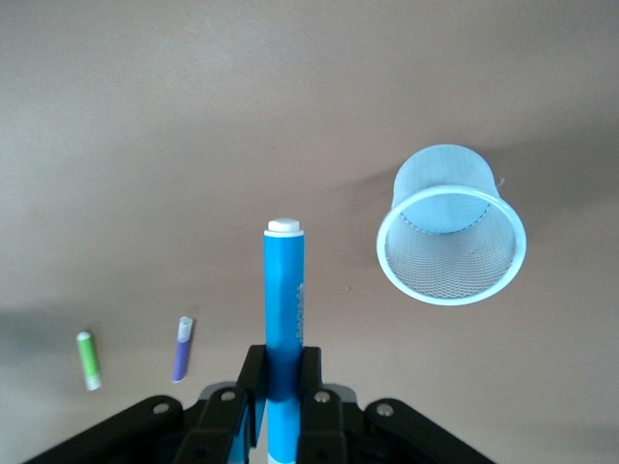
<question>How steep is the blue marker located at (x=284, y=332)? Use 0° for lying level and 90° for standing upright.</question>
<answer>21 degrees</answer>
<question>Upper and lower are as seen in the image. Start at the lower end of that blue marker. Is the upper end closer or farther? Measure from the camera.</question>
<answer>closer</answer>
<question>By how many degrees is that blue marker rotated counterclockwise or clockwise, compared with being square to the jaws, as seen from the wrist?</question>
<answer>2 degrees CW</answer>
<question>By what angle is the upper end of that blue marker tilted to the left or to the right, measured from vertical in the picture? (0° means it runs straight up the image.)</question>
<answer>0 degrees</answer>
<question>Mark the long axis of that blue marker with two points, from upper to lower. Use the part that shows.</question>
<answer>(x=284, y=218) and (x=283, y=463)</answer>
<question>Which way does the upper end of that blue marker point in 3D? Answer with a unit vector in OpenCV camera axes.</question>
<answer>(0.02, -0.99, -0.15)</answer>
